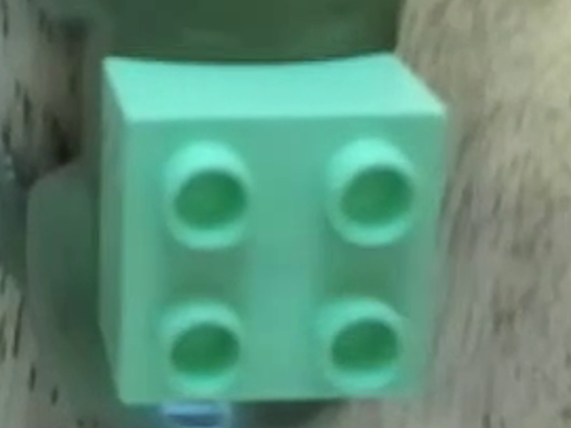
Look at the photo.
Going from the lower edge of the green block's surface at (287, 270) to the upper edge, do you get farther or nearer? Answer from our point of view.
Nearer
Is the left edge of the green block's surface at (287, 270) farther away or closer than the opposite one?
Closer
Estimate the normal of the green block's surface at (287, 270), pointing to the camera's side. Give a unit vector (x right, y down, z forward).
(0.22, 0.34, -0.91)
